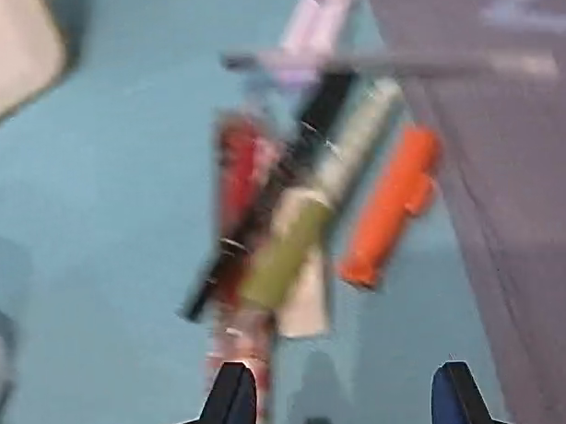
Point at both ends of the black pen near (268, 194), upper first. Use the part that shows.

(352, 71) and (188, 319)

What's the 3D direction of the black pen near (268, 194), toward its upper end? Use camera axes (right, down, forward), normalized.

[0.45, -0.72, 0.53]

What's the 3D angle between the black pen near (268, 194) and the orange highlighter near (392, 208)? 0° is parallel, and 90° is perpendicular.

10°.

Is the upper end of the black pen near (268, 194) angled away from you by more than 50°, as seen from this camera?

No.

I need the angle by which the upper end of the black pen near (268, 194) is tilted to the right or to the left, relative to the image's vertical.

To the right by 33°.

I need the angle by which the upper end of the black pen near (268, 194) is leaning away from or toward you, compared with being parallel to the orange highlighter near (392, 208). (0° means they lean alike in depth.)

Away from me by 10°.

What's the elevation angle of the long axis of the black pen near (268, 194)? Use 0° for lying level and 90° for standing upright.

6°.

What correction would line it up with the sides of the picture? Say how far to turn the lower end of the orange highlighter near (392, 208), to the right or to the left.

Turn it to the right by 27°.

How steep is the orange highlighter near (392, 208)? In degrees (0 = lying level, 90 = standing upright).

2°.

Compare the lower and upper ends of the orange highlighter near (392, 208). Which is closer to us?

The lower end.

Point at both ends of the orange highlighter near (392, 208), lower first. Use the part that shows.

(353, 285) and (431, 130)

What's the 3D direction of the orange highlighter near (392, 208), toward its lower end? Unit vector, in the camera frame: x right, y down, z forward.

[-0.48, 0.79, -0.38]

